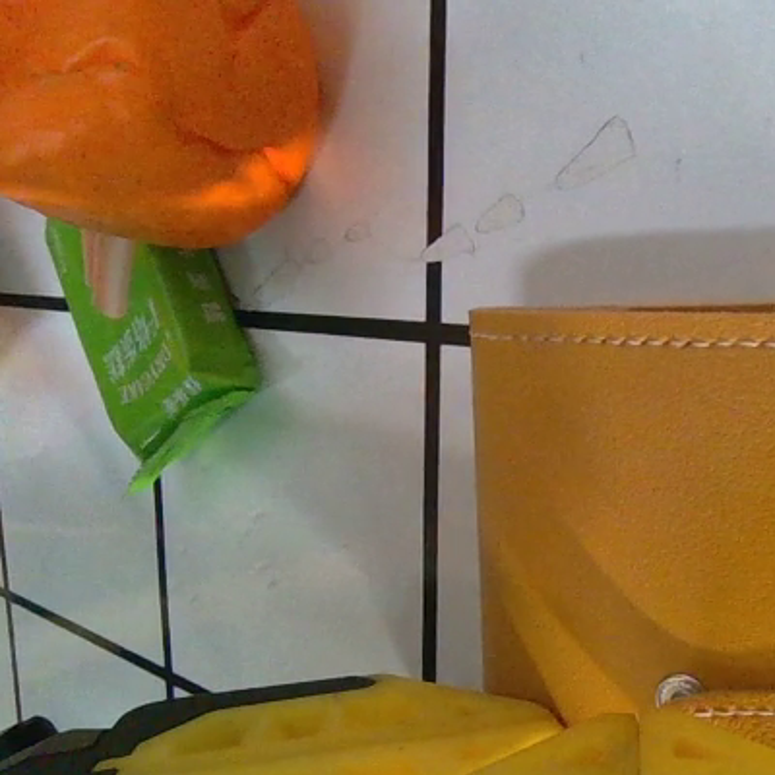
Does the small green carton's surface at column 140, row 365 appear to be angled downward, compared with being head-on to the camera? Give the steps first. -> Normal (right, down, forward): (-0.76, 0.08, -0.65)
Result: yes
